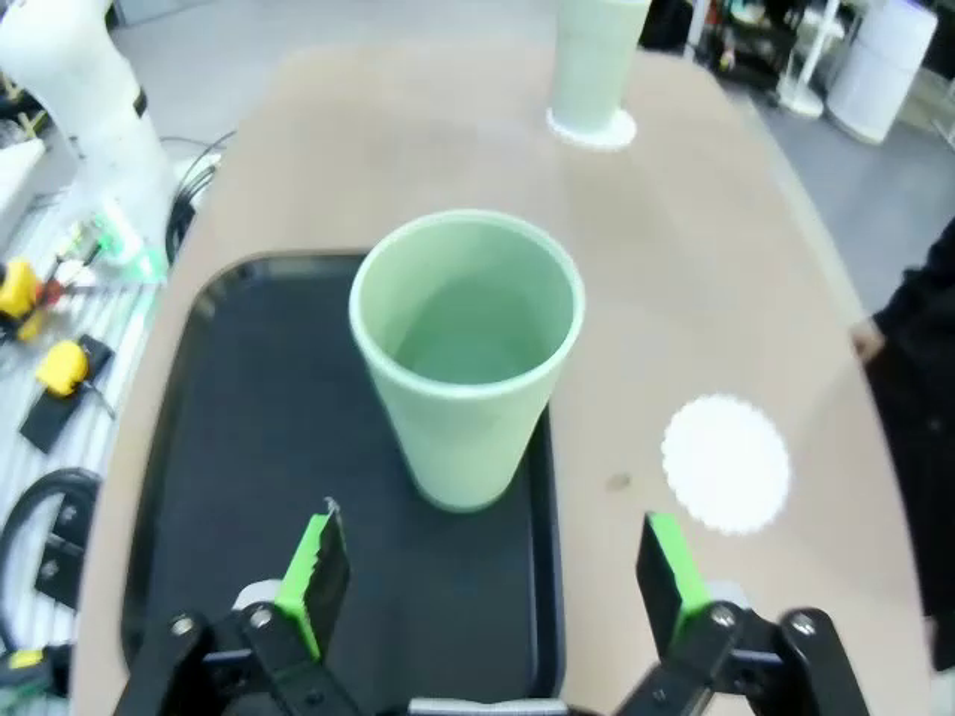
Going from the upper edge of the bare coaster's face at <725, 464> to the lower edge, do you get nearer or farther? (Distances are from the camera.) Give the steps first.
Normal (right, down, forward): (0.03, -0.54, -0.84)
Result: Nearer.

